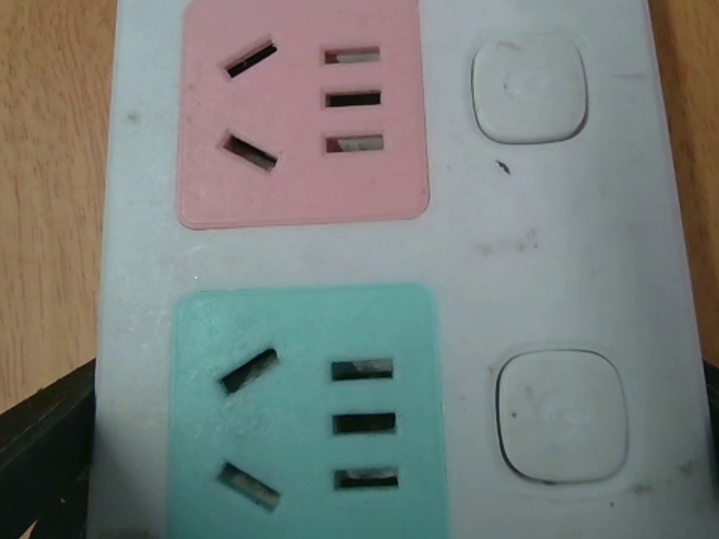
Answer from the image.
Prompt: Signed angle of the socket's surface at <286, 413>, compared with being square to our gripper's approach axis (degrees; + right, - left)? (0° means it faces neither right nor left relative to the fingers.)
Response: -4

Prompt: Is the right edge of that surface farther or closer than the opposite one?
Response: closer

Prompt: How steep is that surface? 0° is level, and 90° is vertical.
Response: 1 degree

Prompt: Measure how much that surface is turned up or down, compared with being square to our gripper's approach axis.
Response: 37 degrees up

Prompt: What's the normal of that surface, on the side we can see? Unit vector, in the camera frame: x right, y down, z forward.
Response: x=-0.12, y=-0.04, z=-0.99

